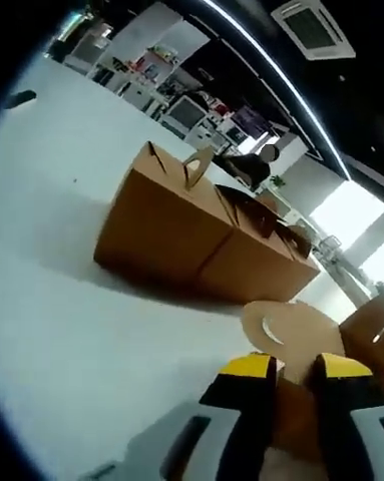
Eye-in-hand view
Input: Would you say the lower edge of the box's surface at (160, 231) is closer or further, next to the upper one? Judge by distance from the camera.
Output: Further
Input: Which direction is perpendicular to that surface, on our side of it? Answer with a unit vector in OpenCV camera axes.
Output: (0.17, 0.59, -0.79)
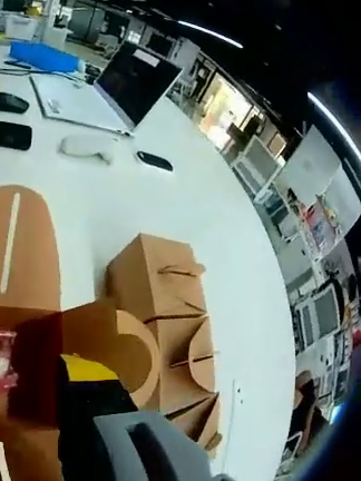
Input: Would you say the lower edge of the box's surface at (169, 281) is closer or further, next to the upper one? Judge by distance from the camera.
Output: Closer
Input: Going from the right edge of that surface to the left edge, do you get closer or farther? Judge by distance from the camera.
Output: Closer
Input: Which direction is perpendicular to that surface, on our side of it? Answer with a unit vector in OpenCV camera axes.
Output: (0.63, -0.54, -0.56)
